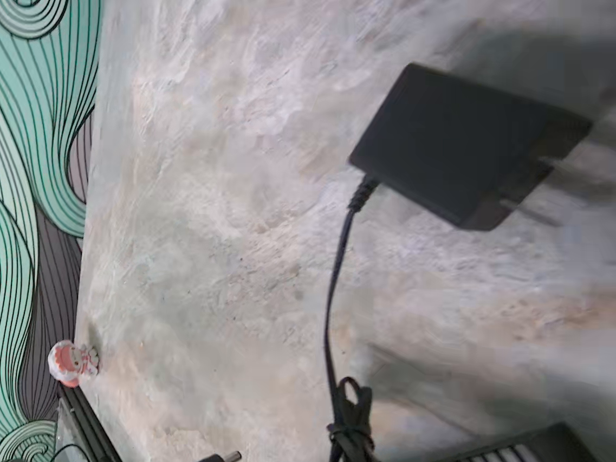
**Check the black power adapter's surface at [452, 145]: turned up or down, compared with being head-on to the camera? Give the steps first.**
Normal (right, down, forward): x=-0.59, y=-0.14, z=-0.79
Result: Up.

